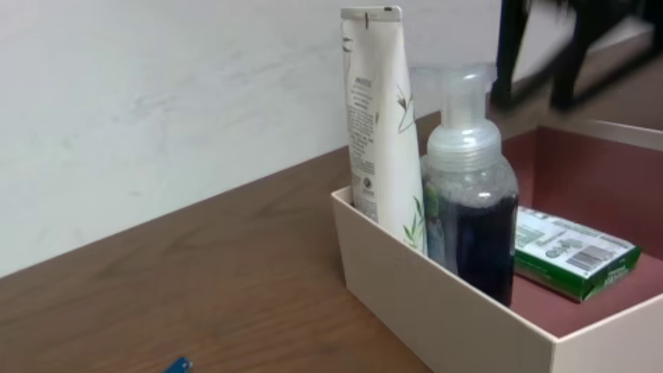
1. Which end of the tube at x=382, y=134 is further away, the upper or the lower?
lower
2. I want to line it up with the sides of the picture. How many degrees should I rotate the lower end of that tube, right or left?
turn it 7 deg left
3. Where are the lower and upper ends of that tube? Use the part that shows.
x=397, y=255 and x=365, y=1
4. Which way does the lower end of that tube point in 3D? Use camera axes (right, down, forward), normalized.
x=0.17, y=0.95, z=0.27
